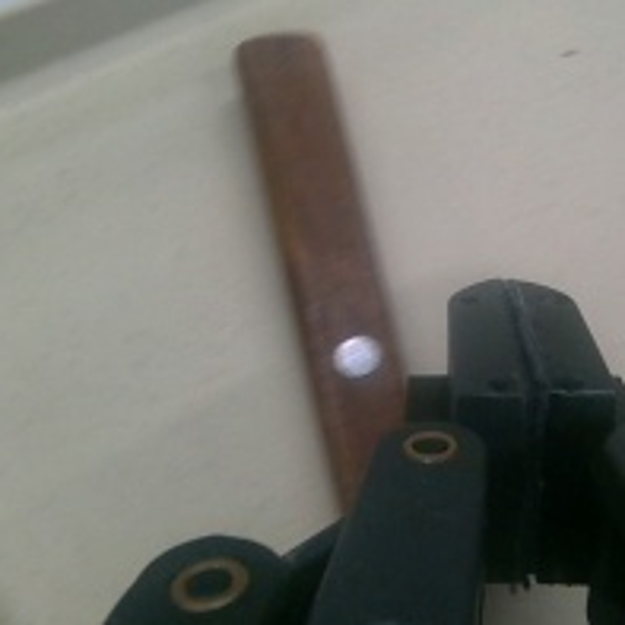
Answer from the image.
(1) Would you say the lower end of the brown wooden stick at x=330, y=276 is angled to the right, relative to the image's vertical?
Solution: Yes.
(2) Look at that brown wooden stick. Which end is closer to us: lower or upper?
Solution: Lower.
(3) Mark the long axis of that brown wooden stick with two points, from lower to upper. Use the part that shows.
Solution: x=381, y=503 and x=277, y=34
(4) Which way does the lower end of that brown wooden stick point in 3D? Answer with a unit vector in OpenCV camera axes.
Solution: (0.19, 0.93, -0.32)
